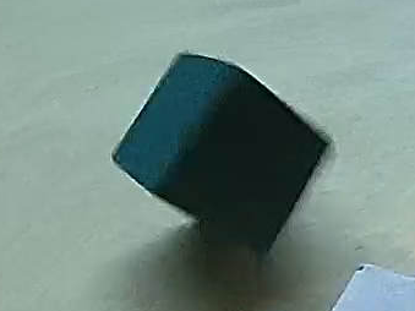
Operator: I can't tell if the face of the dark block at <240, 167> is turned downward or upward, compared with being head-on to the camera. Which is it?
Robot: Downward
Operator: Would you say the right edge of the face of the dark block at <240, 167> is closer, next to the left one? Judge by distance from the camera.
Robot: No
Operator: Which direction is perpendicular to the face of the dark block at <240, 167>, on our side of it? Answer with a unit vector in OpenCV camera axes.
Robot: [0.50, 0.29, -0.81]
